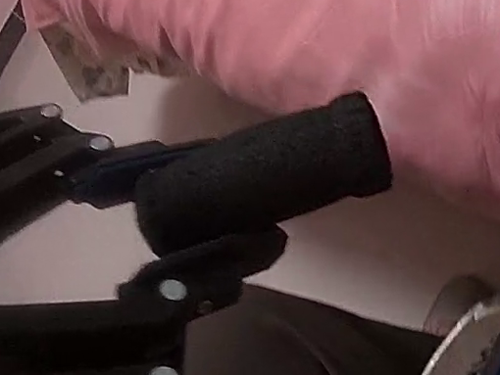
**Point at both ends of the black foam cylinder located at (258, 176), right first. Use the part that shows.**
(382, 133) and (138, 224)

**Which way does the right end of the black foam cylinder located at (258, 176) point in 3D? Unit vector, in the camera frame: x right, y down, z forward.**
x=0.91, y=-0.31, z=-0.29

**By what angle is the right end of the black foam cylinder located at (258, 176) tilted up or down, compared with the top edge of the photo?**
up by 20°

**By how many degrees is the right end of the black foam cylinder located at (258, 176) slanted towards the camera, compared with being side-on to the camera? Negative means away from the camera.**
16

